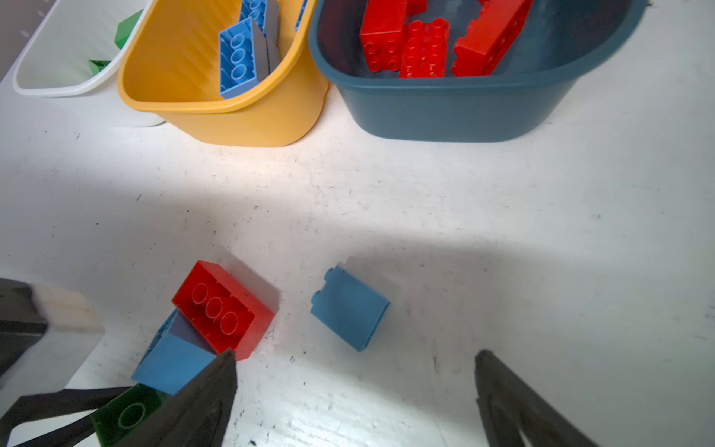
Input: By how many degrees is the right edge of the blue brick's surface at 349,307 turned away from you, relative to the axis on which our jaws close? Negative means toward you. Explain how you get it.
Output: Normal (right, down, forward): (-0.24, -0.29, -0.92)
Line between the fingertips: (1.00, 0.00, 0.01)
Result: -15
